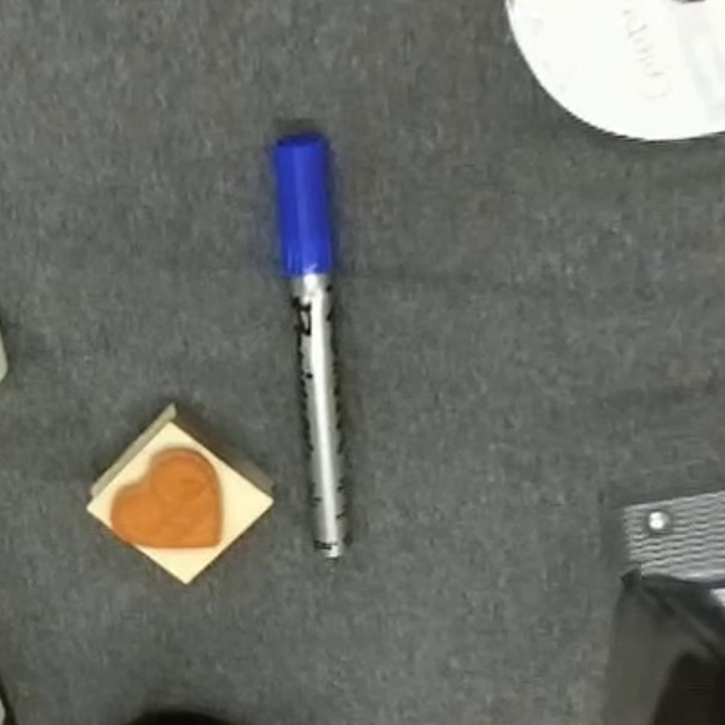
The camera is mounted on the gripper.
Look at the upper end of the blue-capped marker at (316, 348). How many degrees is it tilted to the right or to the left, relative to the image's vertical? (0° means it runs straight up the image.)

5 deg left

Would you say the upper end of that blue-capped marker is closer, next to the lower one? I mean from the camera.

Yes

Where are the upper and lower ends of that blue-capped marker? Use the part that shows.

(297, 133) and (334, 557)

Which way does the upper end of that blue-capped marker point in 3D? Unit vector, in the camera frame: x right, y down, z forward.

[-0.07, -0.90, -0.43]

